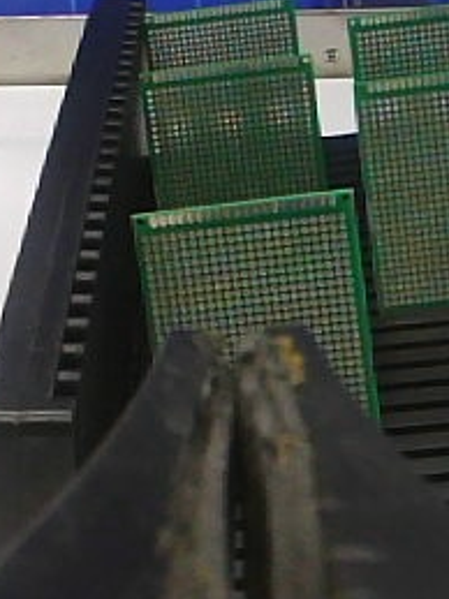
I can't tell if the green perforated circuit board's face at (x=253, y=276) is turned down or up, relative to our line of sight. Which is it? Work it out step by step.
Normal (right, down, forward): x=-0.01, y=0.35, z=-0.94
Result: down
